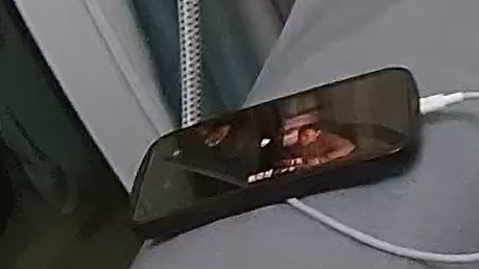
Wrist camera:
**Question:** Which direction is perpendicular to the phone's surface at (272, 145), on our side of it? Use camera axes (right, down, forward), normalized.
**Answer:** x=-0.38, y=-0.76, z=-0.52

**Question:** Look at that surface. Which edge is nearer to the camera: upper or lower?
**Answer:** lower

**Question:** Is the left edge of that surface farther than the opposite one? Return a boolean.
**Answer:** true

